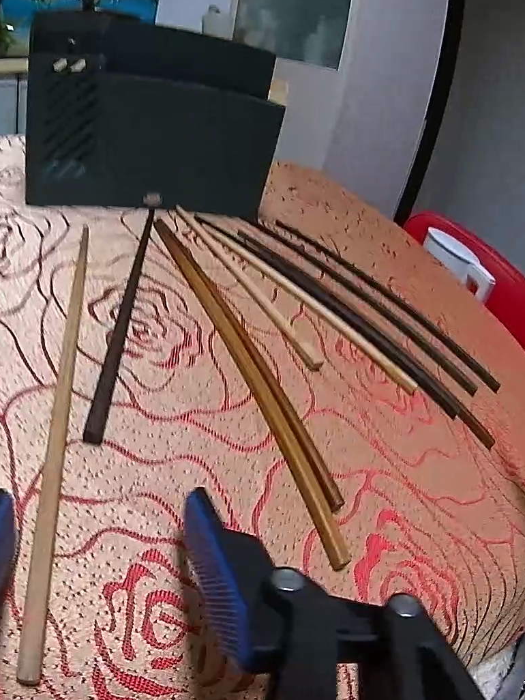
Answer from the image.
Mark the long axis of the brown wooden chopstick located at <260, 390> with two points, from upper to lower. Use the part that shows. <157, 222> and <343, 567>
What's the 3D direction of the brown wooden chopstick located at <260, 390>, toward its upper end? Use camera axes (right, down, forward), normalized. (-0.42, -0.66, 0.63)
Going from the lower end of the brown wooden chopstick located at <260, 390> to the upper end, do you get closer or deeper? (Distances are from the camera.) Deeper.
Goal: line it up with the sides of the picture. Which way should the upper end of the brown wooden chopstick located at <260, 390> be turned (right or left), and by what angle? Turn it right by 28°.
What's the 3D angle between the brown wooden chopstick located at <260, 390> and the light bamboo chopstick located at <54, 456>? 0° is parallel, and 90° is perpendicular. 12°.
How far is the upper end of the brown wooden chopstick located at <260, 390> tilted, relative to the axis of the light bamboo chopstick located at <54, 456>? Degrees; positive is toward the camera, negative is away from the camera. 7
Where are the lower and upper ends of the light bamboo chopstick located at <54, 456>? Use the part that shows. <28, 685> and <87, 226>
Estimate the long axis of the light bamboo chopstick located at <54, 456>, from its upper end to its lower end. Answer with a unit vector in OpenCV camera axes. (0.24, 0.65, -0.73)
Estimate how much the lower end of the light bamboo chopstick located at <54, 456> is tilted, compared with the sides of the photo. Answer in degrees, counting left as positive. 7
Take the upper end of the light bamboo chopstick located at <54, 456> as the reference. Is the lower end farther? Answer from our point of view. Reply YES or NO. NO
